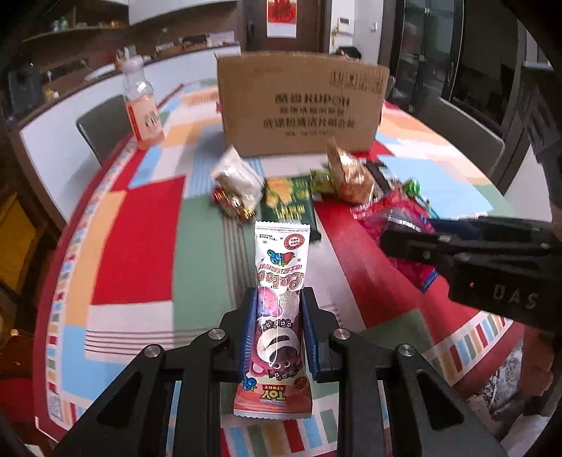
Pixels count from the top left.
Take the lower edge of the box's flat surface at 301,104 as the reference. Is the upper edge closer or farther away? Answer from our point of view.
Closer.
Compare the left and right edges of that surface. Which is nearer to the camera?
The left edge.
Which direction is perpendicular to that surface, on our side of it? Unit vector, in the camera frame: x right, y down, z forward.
(0.19, 0.75, -0.64)
